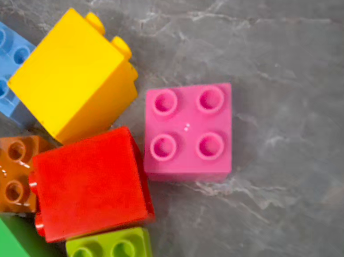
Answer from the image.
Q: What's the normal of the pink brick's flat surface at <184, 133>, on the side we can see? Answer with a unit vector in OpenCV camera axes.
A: [-0.01, -0.30, -0.95]
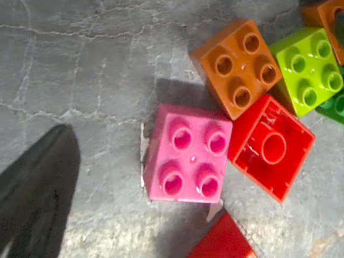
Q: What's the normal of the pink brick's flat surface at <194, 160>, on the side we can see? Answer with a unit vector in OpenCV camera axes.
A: [0.23, 0.21, -0.95]
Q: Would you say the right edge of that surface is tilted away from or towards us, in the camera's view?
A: Away.
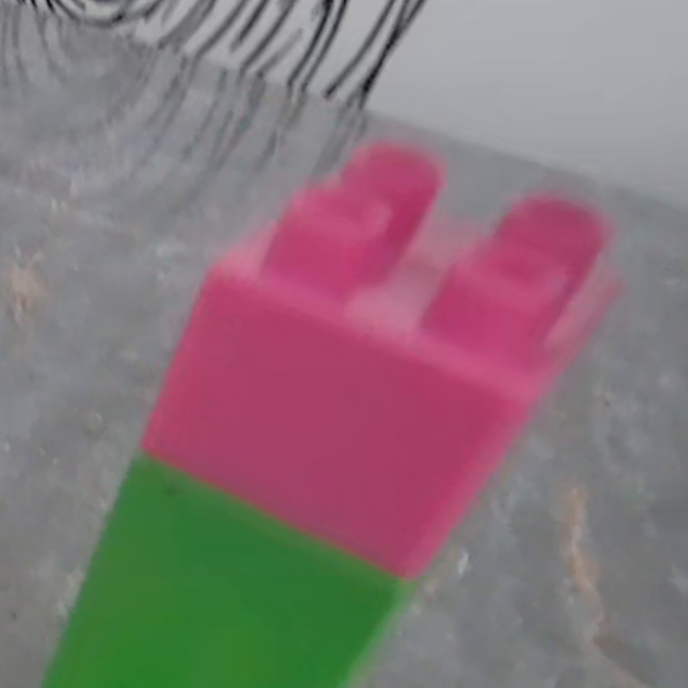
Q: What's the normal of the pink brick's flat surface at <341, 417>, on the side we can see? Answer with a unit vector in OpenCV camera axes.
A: [-0.27, 0.23, -0.94]
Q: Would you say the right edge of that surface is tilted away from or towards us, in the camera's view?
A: Towards.
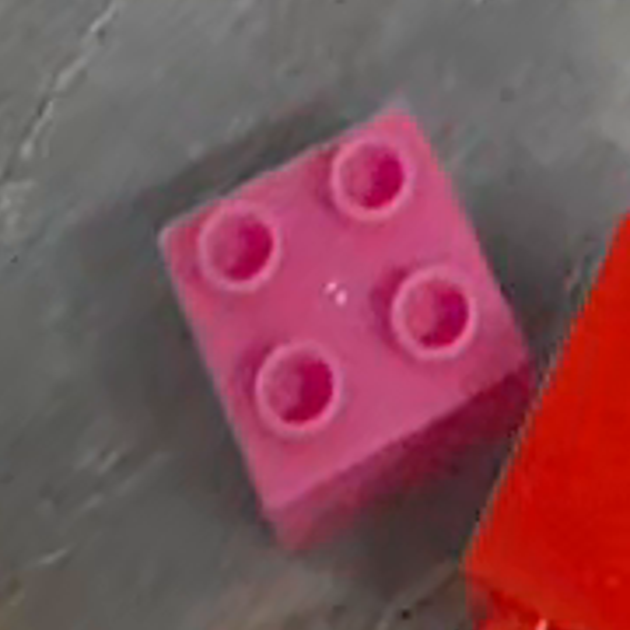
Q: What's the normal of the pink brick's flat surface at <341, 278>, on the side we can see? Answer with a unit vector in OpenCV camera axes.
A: [-0.11, -0.32, -0.94]
